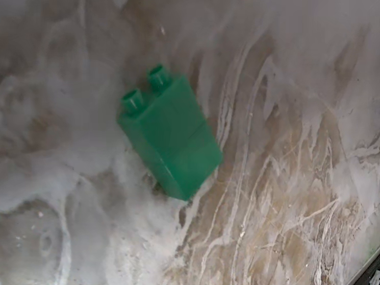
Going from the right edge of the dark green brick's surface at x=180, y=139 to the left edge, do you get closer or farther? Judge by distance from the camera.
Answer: Closer
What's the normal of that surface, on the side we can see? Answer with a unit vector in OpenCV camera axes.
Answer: [0.59, 0.03, -0.81]
